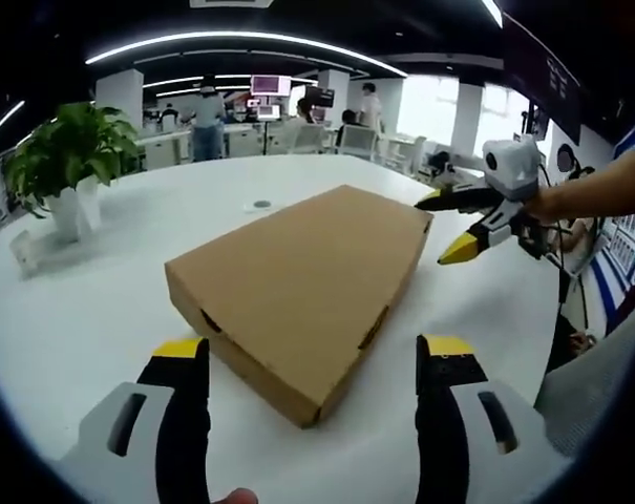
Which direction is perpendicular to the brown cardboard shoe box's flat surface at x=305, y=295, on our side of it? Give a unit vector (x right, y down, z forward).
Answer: x=0.10, y=-0.81, z=-0.57
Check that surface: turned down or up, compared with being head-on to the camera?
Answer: Up.
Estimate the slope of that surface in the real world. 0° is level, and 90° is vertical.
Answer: 0 degrees.
